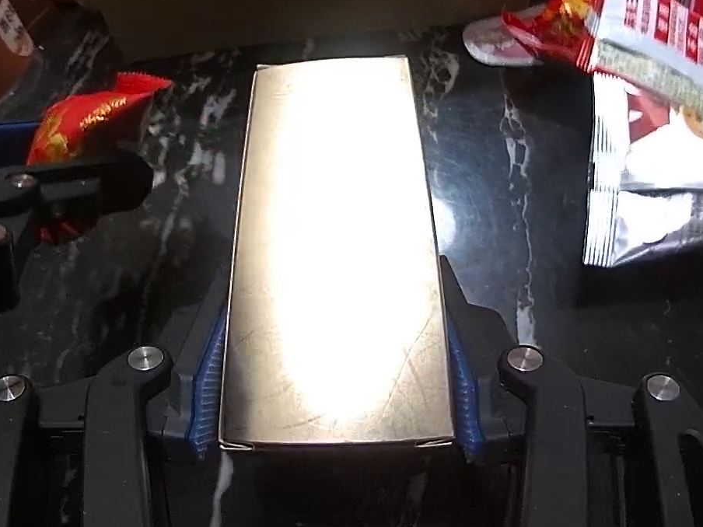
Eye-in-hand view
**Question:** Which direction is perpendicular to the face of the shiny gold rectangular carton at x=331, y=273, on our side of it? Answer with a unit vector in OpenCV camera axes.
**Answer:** (-0.02, -0.41, -0.91)

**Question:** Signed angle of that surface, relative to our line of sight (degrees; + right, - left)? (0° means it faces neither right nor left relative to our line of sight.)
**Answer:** -4

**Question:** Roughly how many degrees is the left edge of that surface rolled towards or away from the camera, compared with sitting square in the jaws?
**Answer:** away by 3 degrees

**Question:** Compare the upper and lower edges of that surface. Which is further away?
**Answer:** upper

